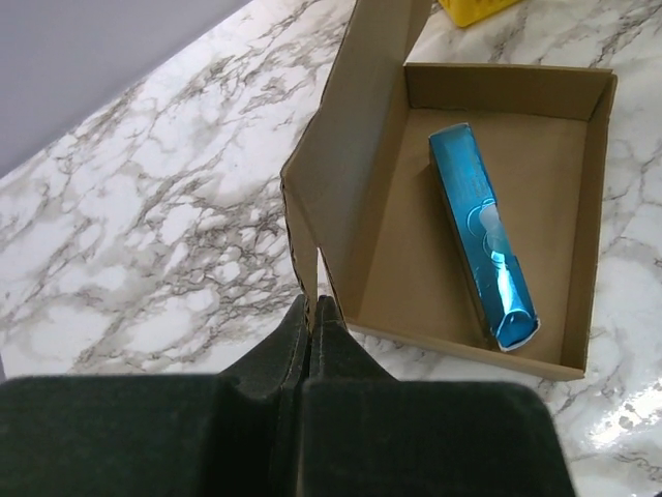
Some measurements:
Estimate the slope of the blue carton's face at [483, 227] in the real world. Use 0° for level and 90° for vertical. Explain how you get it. Normal (right, down, forward): [-0.27, -0.33, -0.90]
Up: [-0.25, -0.33, -0.91]
Result: 2 degrees.
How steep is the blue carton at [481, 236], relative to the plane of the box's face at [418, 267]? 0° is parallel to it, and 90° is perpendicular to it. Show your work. Ends: upper [445, 128]; lower [518, 348]
Axis, lower to upper (right, down, forward): [-0.17, -0.91, 0.37]
Other normal: [-0.23, -0.33, -0.91]
Result: 0 degrees.
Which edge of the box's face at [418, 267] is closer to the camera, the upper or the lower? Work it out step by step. Normal (right, down, forward): [-0.23, -0.33, -0.91]
Result: The lower edge.
